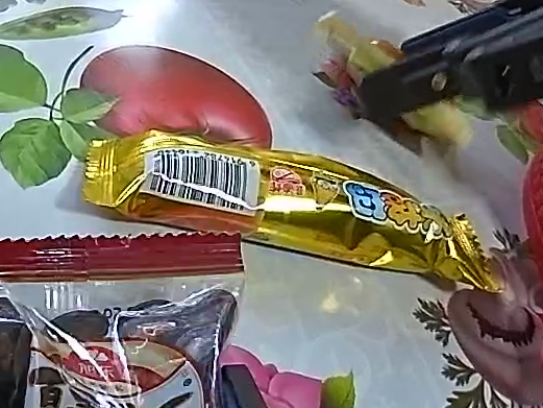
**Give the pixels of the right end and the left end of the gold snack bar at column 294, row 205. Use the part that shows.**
column 501, row 257 and column 83, row 158

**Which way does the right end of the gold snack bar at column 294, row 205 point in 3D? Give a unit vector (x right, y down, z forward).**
[0.87, 0.20, 0.45]

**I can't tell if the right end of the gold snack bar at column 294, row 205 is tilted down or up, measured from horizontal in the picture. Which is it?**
Down

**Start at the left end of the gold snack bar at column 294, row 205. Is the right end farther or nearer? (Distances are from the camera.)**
Farther

